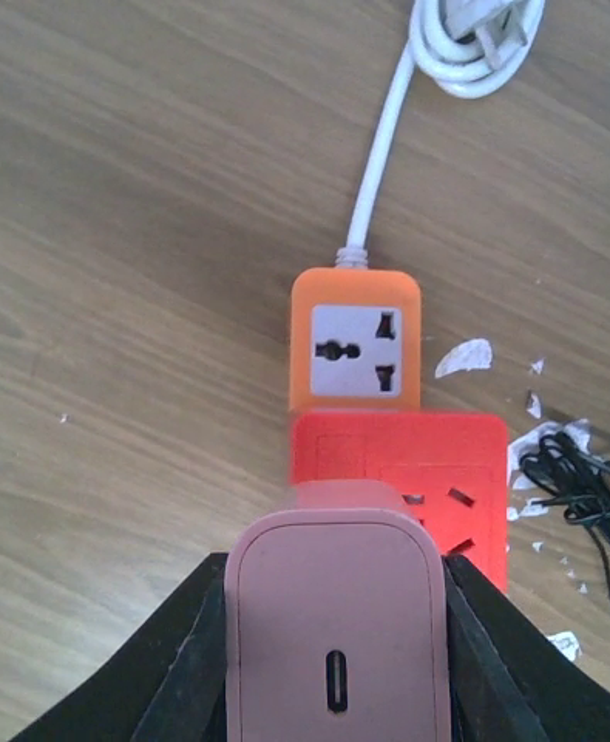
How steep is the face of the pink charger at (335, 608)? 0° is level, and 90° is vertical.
9°
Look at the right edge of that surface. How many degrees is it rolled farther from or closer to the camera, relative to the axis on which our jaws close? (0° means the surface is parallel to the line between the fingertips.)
0°
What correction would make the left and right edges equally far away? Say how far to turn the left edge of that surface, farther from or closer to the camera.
Turn it 1° closer to the camera
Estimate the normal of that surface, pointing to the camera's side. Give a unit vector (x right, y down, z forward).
x=-0.06, y=-0.16, z=-0.98
